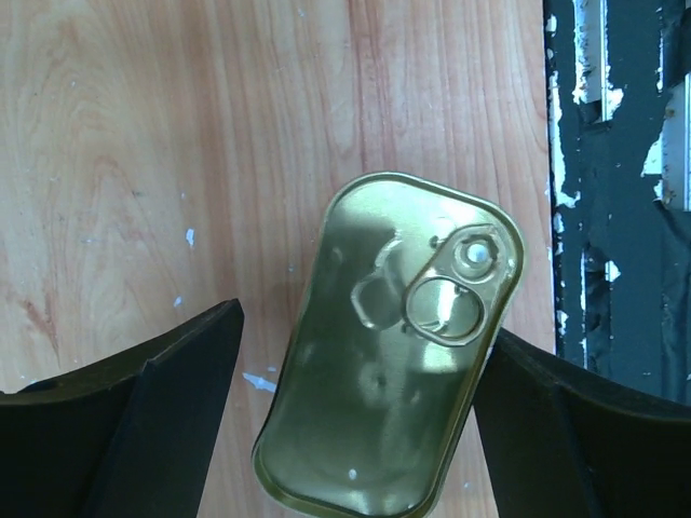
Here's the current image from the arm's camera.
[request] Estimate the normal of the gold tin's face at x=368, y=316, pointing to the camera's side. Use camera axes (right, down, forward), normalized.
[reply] [-0.12, 0.01, -0.99]
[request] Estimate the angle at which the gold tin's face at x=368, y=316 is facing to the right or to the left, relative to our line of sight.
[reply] 4° left
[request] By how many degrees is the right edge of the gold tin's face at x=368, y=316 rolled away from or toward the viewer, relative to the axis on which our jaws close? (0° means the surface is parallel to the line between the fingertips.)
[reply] 6° toward
